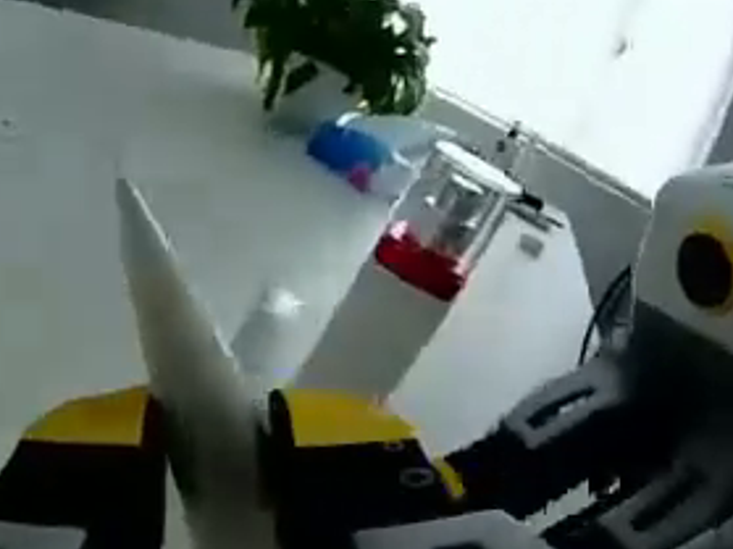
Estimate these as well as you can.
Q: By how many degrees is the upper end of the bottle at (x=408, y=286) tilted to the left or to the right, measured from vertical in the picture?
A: to the right by 32°
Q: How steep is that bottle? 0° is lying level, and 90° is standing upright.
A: 83°
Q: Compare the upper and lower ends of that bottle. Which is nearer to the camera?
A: the upper end
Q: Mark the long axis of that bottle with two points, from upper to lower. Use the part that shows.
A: (x=482, y=159) and (x=325, y=406)
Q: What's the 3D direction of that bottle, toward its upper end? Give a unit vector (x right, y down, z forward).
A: [0.51, -0.83, -0.24]
